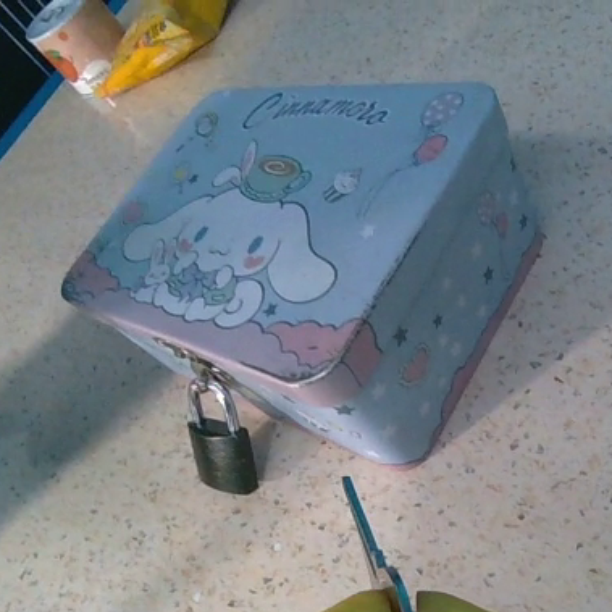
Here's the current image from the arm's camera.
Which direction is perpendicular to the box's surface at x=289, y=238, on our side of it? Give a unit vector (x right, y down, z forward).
[-0.52, -0.56, -0.64]
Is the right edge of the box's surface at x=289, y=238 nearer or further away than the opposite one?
nearer
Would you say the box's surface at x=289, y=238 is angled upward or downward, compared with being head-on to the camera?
upward
